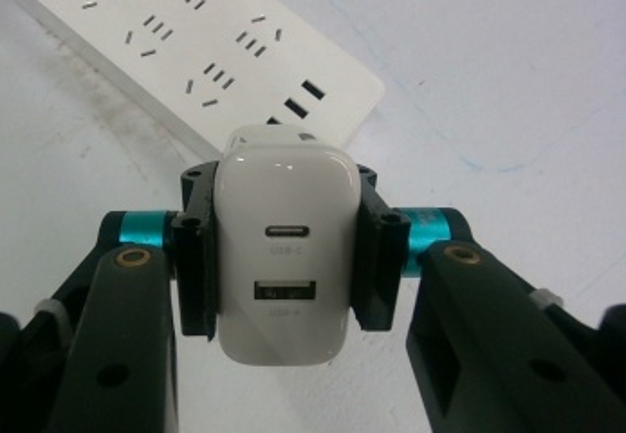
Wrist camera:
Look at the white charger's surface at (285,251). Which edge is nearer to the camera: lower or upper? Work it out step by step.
Normal (right, down, forward): (0.15, 0.21, -0.97)
Result: upper
